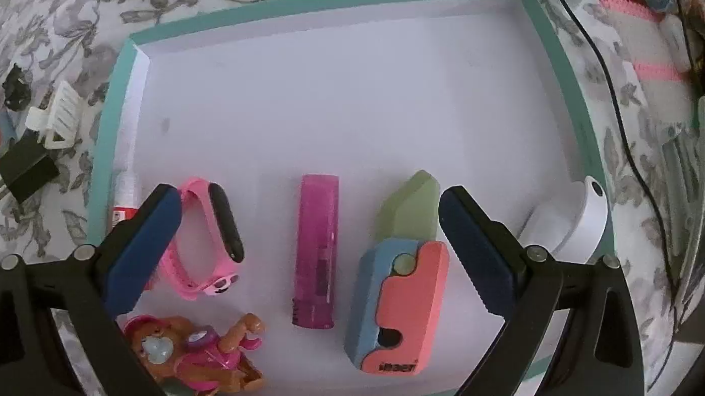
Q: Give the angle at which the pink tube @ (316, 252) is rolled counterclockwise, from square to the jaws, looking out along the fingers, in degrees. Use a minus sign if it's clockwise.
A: -2
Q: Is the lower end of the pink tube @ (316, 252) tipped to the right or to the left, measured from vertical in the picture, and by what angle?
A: To the left by 2°
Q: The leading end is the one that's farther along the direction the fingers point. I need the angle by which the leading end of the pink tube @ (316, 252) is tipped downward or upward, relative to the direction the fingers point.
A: Upward by 50°
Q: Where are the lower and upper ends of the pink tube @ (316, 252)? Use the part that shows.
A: (314, 329) and (319, 174)
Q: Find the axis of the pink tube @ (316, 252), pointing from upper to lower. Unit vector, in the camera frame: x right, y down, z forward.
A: [0.01, 0.99, -0.11]
